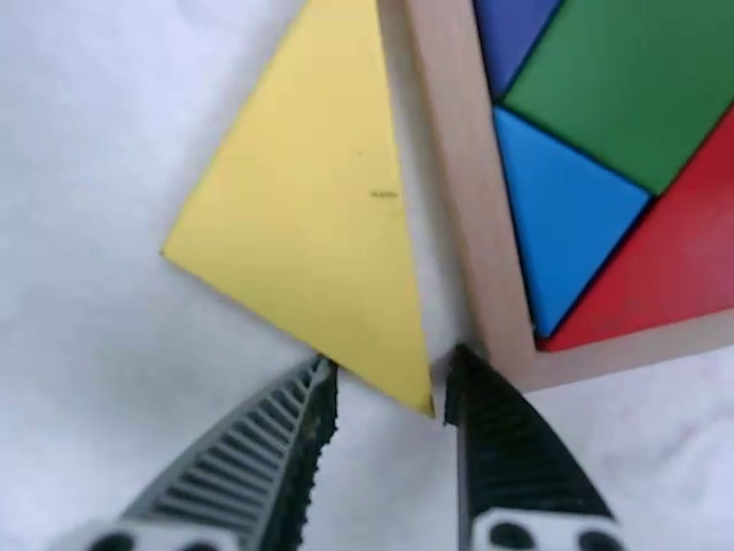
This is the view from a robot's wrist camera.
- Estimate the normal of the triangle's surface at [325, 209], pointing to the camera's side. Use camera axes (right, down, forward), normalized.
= x=0.00, y=0.35, z=-0.94
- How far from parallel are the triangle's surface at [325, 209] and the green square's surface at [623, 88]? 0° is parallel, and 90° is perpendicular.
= 1°
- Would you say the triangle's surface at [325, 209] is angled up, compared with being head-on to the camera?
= no
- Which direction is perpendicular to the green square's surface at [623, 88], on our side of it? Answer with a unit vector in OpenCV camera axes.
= x=-0.02, y=0.37, z=-0.93
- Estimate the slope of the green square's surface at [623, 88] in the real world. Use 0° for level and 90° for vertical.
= 1°
